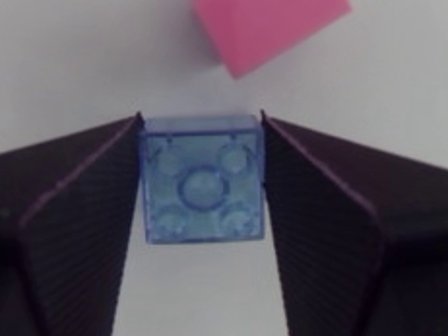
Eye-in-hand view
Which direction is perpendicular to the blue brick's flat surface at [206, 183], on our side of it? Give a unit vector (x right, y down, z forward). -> (0.06, 0.31, -0.95)
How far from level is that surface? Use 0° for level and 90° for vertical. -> 3°
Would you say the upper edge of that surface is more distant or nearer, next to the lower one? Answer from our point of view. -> nearer
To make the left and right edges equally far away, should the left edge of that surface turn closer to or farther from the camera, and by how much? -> turn it farther from the camera by 1°
